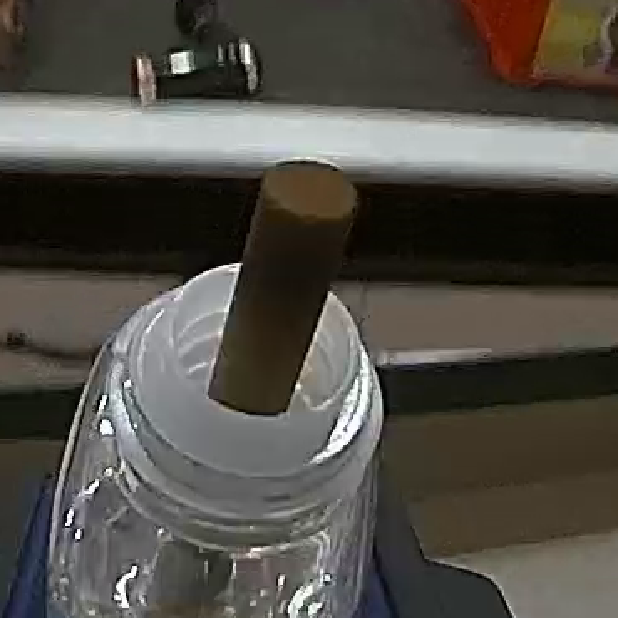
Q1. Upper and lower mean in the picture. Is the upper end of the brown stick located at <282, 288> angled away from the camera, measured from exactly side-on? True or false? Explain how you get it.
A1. Ends: upper <320, 163>; lower <243, 412>
Axis, lower to upper (right, down, forward): (0.27, -0.81, -0.52)
Result: False

